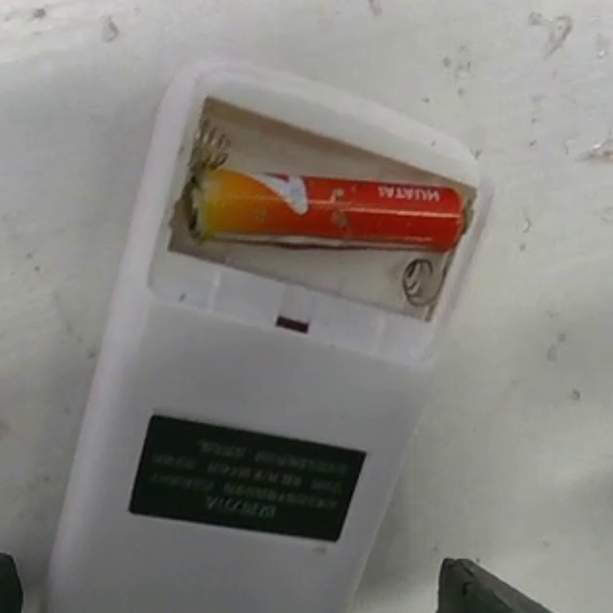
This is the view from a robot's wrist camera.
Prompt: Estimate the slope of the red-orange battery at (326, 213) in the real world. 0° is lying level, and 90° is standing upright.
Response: 2°

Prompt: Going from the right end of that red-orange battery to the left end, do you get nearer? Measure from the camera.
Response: yep

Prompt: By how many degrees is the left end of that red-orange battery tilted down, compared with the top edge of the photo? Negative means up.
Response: -4

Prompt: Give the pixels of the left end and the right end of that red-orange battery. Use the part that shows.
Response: (186, 202) and (467, 224)

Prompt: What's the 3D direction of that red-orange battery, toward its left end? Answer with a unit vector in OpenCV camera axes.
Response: (-0.96, -0.05, -0.27)

